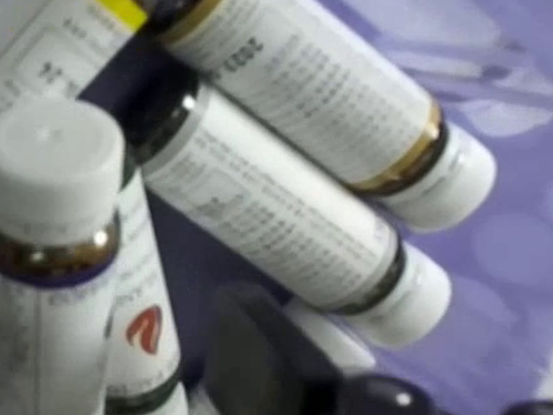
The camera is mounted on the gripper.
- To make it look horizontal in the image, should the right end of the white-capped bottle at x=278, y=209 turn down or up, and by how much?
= Turn it 39 degrees up.
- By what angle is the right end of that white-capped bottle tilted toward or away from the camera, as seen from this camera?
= 34 degrees away from the camera.
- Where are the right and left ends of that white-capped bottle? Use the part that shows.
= x=429, y=332 and x=142, y=99
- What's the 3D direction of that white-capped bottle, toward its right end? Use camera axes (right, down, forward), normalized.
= x=0.64, y=0.56, z=0.54
